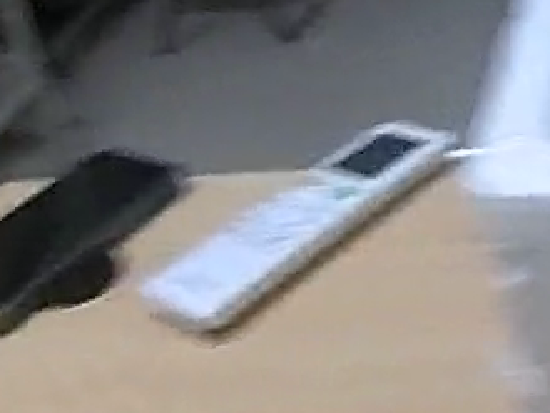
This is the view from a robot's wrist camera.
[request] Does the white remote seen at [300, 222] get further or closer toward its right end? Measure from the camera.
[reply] Further.
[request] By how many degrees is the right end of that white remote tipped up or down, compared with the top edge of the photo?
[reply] 35 degrees up.
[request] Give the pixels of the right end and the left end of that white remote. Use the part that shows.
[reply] [443, 122] and [159, 323]
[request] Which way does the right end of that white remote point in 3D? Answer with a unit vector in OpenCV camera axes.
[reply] x=0.71, y=-0.47, z=0.53
